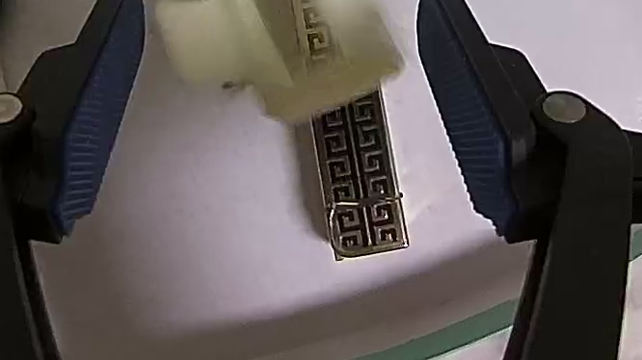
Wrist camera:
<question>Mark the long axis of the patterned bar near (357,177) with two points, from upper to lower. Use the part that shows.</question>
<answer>(342,97) and (371,256)</answer>
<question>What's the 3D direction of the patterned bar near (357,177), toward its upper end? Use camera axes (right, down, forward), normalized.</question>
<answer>(-0.17, -0.97, -0.15)</answer>
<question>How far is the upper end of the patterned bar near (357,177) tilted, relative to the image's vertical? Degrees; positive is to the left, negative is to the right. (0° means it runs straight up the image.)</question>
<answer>10</answer>
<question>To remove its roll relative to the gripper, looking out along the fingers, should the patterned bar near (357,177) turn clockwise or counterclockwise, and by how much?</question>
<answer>Turn it 12 deg CW</answer>
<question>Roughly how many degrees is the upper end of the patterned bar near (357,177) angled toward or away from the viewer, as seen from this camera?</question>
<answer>9 deg toward</answer>
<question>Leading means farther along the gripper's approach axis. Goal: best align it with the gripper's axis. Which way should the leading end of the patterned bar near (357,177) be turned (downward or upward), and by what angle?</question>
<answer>Turn it 50 deg down</answer>
